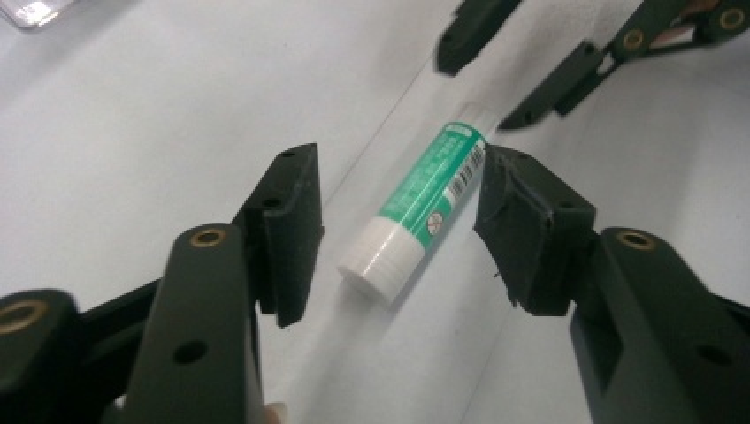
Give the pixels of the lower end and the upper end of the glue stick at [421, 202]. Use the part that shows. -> [359, 290] and [486, 110]
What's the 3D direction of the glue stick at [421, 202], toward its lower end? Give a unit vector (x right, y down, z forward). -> [-0.57, 0.76, -0.31]
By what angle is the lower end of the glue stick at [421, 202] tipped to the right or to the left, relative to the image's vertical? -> left by 35°
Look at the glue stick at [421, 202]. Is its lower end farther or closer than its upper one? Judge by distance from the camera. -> closer
